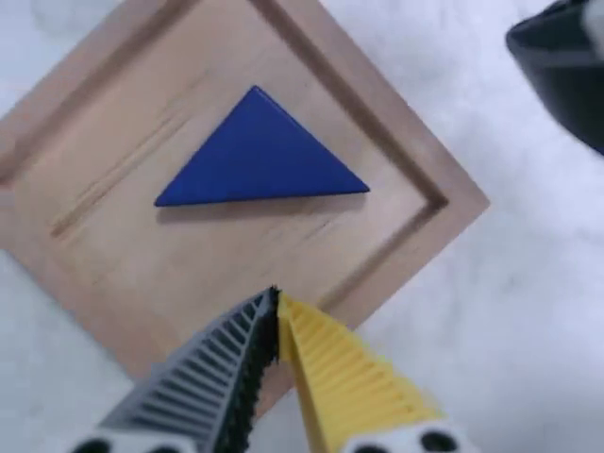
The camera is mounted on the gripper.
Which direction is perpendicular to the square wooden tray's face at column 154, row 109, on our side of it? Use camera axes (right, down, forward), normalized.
x=0.01, y=0.05, z=-1.00
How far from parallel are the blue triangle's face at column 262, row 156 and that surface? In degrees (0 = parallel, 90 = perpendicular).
1°.
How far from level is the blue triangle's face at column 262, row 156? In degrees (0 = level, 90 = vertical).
2°.
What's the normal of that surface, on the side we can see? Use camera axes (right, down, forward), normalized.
x=0.02, y=0.03, z=-1.00
